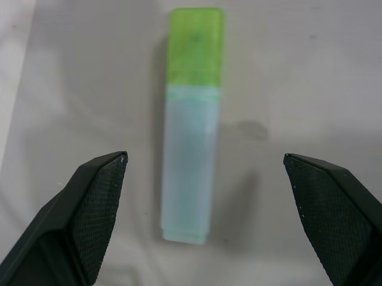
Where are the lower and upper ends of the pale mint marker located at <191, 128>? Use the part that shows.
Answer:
<186, 243> and <196, 7>
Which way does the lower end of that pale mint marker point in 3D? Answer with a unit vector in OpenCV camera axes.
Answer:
(-0.04, 0.99, 0.14)
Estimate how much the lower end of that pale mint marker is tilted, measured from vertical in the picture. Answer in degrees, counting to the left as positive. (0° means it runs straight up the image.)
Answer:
2
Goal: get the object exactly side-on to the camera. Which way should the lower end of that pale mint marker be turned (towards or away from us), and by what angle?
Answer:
turn it 6 degrees towards us
